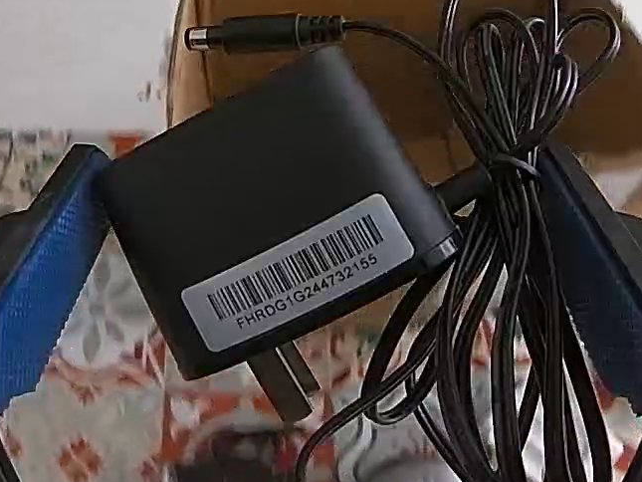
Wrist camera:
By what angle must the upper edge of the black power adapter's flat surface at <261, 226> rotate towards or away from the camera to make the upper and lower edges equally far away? 0°
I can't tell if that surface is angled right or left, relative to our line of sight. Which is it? left
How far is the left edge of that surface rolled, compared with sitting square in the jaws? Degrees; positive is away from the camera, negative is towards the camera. 9
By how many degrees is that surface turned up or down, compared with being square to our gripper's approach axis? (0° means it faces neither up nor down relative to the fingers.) up by 37°
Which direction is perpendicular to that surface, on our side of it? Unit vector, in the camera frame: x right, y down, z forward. (-0.14, 0.03, -0.99)
